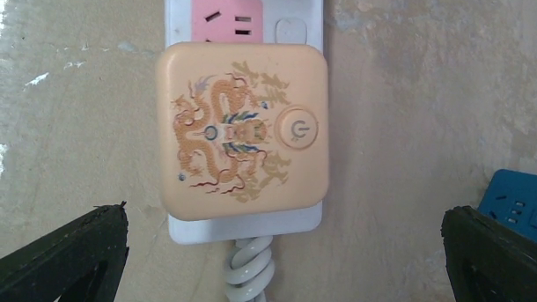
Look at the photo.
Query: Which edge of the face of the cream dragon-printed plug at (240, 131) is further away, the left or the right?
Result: Right
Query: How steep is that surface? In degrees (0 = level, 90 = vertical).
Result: 1 degree
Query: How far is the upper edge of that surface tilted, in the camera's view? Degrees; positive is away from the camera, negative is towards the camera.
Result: -5
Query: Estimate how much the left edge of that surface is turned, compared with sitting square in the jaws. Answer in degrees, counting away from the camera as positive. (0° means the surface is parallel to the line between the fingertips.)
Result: -18
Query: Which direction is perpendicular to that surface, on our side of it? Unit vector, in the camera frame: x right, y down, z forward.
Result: [0.26, 0.14, -0.95]
